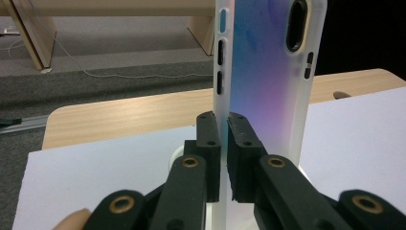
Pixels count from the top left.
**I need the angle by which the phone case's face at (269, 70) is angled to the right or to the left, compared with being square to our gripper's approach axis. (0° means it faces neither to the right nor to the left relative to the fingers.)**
Right by 12°.

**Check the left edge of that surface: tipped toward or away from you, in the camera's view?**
Toward.

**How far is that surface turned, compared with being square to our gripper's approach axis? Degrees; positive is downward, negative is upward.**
0

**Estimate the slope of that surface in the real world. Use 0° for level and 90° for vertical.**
63°.

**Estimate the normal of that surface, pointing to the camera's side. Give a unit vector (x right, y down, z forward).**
x=0.22, y=0.30, z=-0.93

